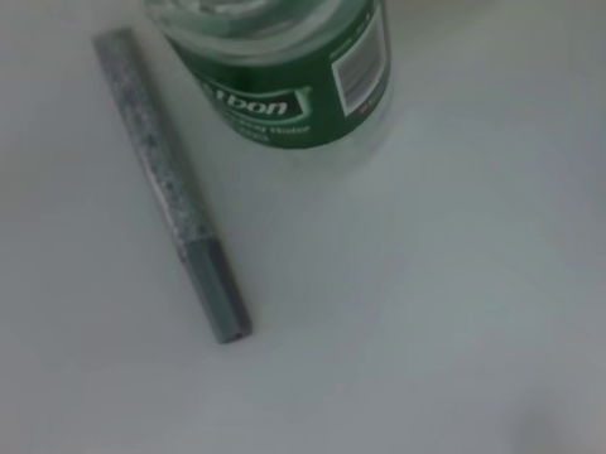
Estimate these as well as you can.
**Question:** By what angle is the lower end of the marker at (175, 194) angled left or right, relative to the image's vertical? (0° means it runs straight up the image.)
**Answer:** right by 23 deg

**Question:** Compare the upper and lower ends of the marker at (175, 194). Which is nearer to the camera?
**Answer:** the lower end

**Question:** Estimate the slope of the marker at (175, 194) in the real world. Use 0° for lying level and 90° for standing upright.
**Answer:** 1 deg

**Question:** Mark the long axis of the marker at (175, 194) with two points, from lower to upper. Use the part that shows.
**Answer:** (236, 340) and (107, 32)

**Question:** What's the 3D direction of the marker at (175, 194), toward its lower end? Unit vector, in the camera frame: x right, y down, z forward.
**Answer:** x=0.38, y=0.88, z=-0.28

